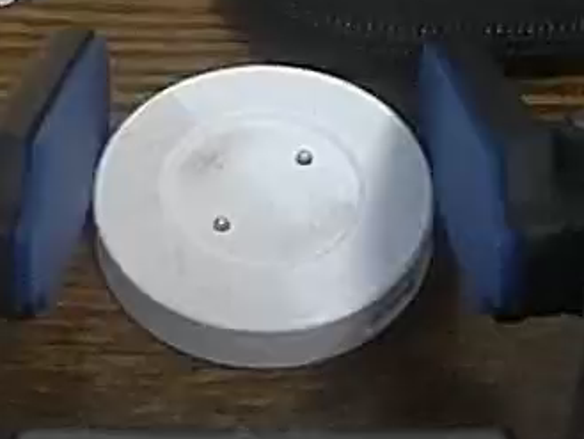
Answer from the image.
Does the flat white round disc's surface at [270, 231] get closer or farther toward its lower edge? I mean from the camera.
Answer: closer
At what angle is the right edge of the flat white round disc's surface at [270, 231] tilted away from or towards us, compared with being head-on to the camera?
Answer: away from us by 2°
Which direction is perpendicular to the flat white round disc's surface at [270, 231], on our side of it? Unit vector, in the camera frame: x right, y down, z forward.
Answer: x=0.04, y=-0.51, z=-0.86
